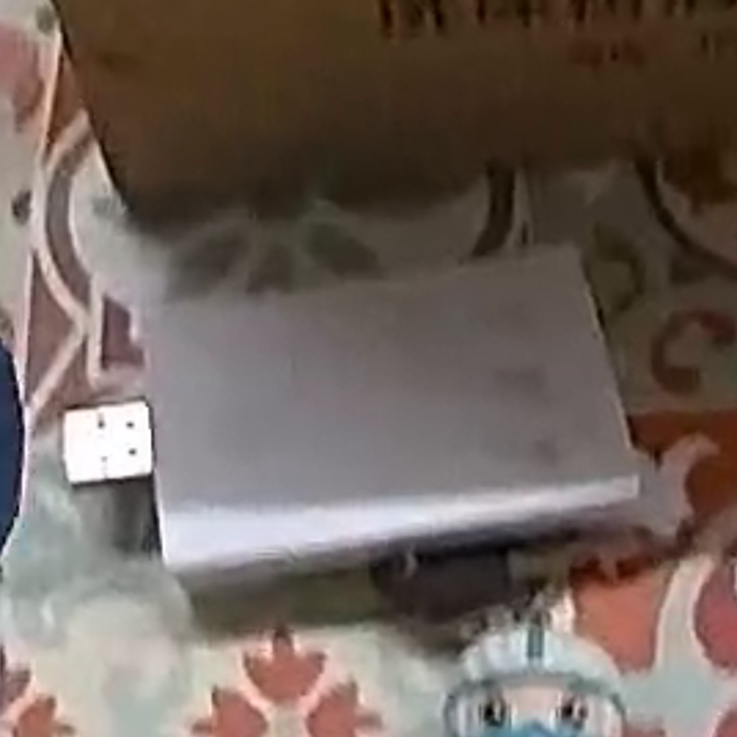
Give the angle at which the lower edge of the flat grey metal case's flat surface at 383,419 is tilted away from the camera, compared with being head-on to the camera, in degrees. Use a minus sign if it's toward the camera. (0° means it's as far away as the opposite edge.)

-27

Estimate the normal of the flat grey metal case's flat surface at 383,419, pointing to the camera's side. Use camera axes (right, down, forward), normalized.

[-0.10, -0.48, -0.87]

